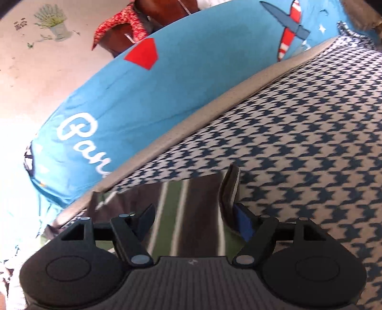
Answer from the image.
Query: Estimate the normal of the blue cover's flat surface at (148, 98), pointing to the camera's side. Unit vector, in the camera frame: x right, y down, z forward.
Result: x=0.13, y=0.27, z=-0.95
